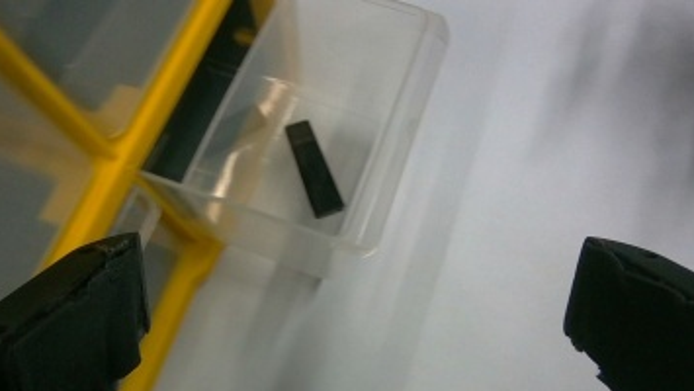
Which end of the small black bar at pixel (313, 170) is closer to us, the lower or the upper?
The lower end
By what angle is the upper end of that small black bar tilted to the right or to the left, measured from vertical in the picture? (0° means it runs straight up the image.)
20° to the left
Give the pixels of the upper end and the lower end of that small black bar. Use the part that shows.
(295, 123) and (330, 215)
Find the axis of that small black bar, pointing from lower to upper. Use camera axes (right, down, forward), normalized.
(-0.34, -0.87, 0.35)
